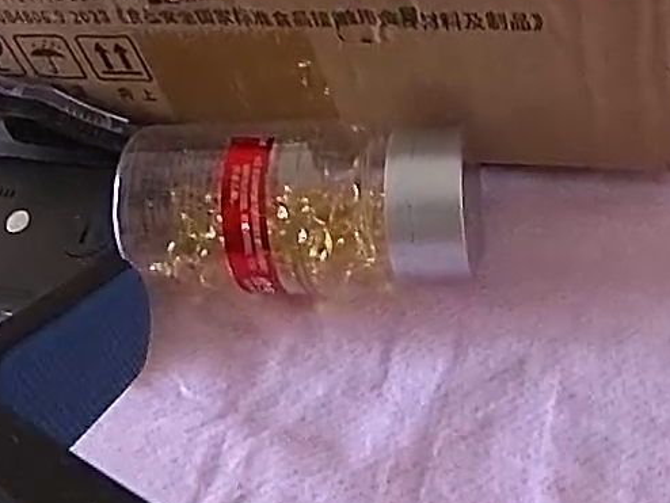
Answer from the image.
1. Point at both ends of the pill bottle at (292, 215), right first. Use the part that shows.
(472, 213) and (113, 212)
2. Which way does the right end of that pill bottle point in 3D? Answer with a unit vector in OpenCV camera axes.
[0.98, 0.00, -0.22]
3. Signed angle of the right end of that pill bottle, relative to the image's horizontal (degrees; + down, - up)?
0
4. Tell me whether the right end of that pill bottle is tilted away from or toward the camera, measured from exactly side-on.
toward
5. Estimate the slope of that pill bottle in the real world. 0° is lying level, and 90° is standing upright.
3°
